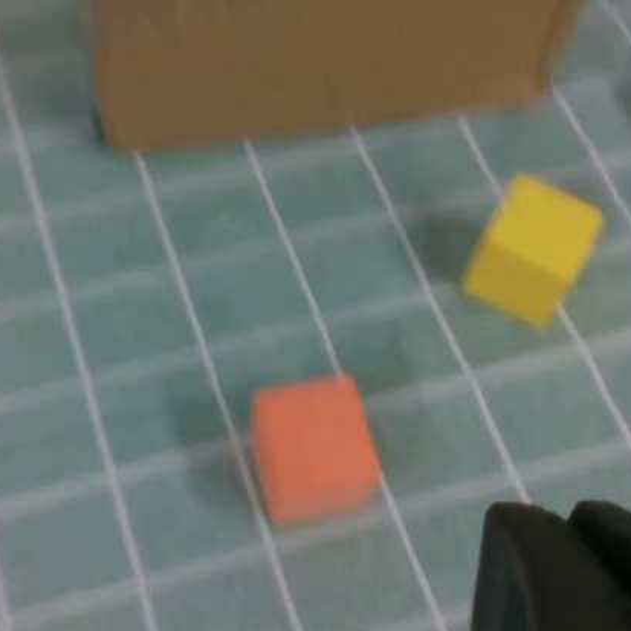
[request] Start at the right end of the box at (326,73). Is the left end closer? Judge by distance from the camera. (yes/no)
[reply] yes
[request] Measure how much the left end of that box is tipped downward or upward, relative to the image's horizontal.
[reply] 4 deg down
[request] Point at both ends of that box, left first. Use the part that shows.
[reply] (93,91) and (578,53)
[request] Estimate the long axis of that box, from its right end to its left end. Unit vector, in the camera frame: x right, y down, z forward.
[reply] x=-0.97, y=0.10, z=-0.23
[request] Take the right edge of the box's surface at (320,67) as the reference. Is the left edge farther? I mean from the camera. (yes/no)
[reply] no
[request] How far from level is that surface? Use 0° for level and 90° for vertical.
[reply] 89 deg
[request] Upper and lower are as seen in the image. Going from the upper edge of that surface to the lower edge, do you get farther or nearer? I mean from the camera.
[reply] farther
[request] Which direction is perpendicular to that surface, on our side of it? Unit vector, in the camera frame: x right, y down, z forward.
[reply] x=0.20, y=0.84, z=-0.50
